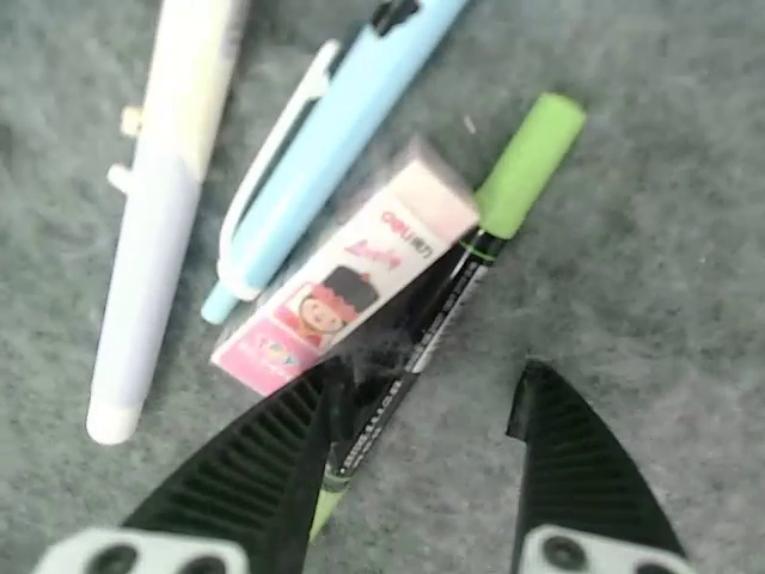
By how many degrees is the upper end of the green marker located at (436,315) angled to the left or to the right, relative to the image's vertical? To the right by 31 degrees.
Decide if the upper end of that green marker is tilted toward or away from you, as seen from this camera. Toward me.
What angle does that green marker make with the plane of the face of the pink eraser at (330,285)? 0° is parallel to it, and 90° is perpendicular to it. 7 degrees.
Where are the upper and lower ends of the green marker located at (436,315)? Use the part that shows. (566,98) and (307,533)
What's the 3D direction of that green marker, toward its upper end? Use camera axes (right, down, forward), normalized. [0.43, -0.81, -0.41]
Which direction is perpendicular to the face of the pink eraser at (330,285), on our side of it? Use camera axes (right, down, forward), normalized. [-0.05, 0.55, -0.83]
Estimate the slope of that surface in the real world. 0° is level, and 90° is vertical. 5 degrees.
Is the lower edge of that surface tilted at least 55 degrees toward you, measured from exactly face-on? No.
